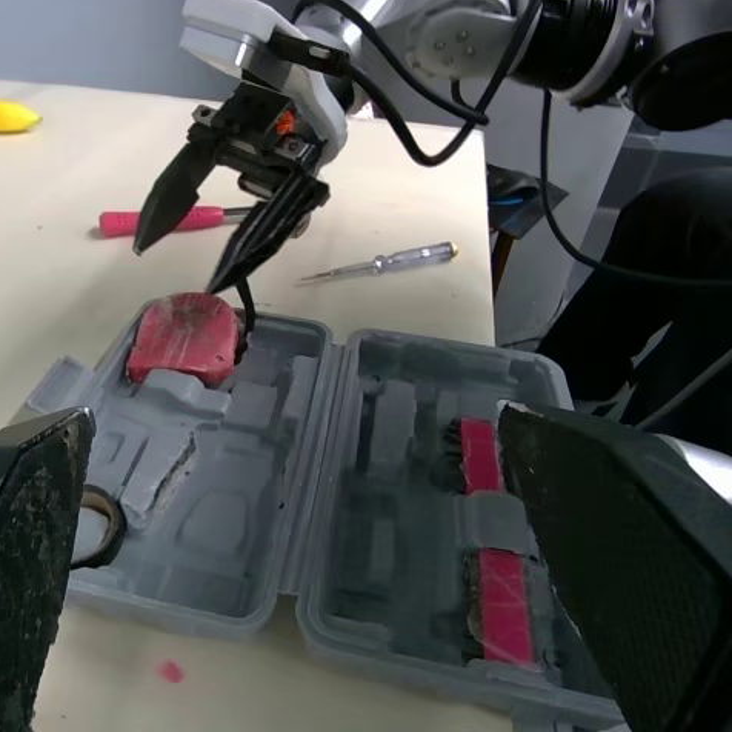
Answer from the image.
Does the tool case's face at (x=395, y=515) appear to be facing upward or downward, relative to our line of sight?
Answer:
upward
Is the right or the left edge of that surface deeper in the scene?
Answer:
the right edge
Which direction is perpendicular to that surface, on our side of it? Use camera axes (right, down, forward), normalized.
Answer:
x=0.15, y=-0.76, z=-0.63
